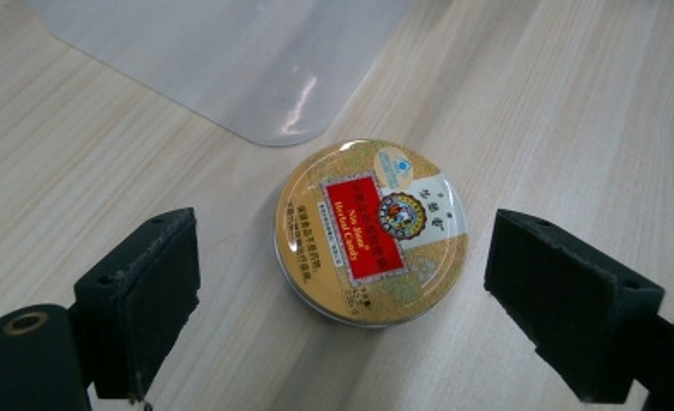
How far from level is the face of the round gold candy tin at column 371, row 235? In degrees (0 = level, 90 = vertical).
1°
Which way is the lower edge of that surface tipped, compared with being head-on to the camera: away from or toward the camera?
toward the camera
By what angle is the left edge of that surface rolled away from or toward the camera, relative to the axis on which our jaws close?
1° toward the camera
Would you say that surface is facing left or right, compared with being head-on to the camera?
right
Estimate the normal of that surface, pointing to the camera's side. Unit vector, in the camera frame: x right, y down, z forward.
[0.08, -0.37, -0.92]
